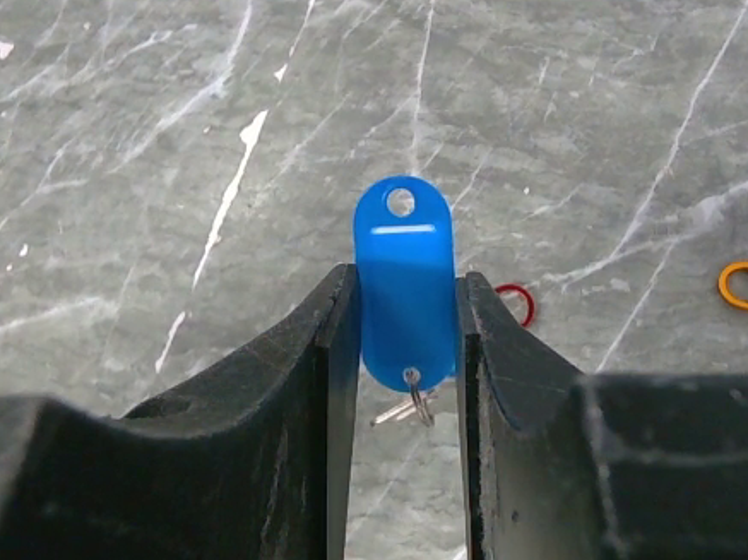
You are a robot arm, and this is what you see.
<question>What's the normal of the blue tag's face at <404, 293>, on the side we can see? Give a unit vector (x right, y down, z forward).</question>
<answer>[-0.12, 0.22, -0.97]</answer>
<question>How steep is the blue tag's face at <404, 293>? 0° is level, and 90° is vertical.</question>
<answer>27°</answer>
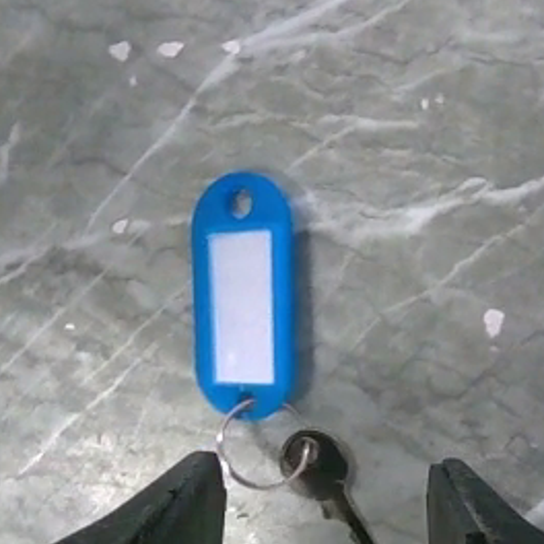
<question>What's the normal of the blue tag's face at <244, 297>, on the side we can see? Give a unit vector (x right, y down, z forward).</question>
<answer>[-0.38, -0.02, -0.92]</answer>
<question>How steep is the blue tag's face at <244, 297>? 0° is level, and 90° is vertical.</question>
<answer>4°</answer>
